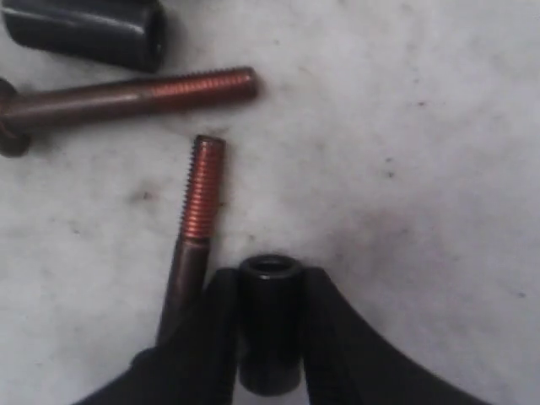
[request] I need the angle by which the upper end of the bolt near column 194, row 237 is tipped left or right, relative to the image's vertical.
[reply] Right by 11°
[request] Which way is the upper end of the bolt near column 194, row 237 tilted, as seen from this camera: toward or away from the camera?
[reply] Toward
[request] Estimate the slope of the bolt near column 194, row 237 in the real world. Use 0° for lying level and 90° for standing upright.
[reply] 7°
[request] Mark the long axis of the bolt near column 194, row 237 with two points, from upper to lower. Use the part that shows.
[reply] column 214, row 137 and column 172, row 345
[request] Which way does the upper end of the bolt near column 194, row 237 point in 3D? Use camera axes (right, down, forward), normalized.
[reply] [0.20, -0.97, -0.11]
